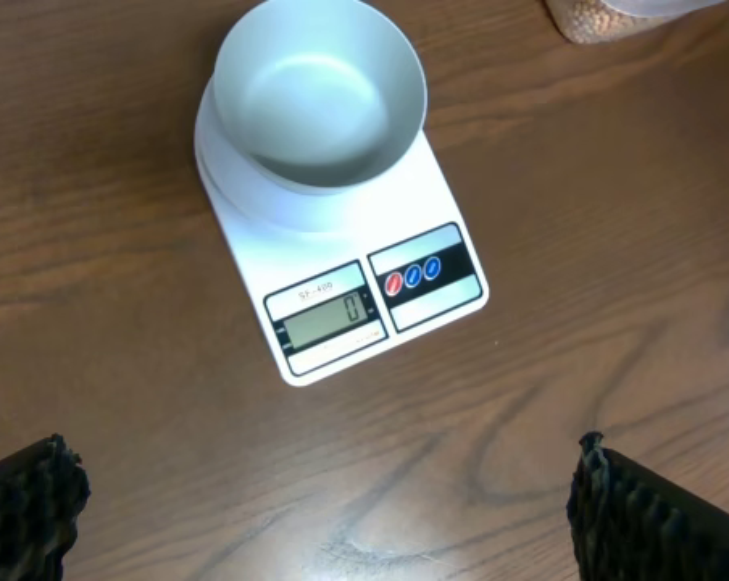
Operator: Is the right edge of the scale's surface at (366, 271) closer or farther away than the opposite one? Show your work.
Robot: Normal (right, down, forward): [0.25, -0.06, -0.97]
Result: farther away
